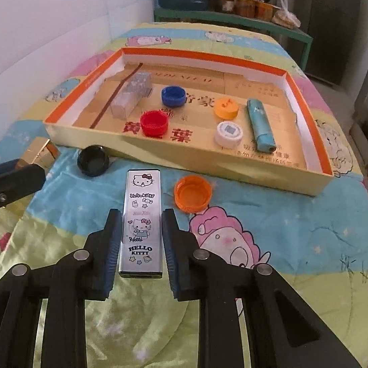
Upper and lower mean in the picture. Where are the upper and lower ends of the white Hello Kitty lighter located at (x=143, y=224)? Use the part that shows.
(x=144, y=169) and (x=141, y=278)
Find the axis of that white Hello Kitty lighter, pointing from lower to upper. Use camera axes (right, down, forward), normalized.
(-0.10, -0.82, 0.57)
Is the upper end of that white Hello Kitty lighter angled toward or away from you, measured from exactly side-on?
Away.
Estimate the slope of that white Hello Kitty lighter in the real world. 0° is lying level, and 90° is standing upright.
1 degree.
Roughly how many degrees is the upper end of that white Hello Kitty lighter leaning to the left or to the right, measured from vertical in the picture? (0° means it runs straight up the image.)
1 degree right.
